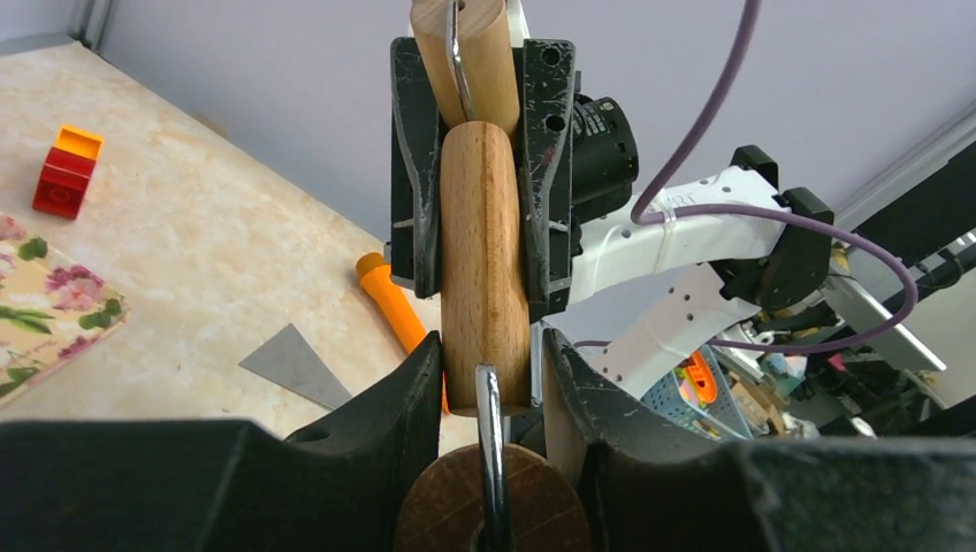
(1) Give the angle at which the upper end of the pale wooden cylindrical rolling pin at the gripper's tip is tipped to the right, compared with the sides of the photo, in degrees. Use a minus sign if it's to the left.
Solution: -2
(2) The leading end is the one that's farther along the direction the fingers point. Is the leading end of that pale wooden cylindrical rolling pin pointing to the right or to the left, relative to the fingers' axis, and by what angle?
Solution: 3 deg left
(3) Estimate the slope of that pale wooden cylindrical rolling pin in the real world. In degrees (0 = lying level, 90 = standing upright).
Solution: 21 deg
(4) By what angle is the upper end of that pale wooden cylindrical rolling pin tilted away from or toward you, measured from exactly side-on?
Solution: 29 deg away
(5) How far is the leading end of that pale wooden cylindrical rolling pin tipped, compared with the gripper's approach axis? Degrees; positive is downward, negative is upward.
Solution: -14
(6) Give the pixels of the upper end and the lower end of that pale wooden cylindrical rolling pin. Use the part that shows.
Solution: (x=478, y=121) and (x=489, y=415)
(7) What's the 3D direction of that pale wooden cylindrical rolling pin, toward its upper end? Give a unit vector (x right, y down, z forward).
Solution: (-0.04, -0.90, 0.44)
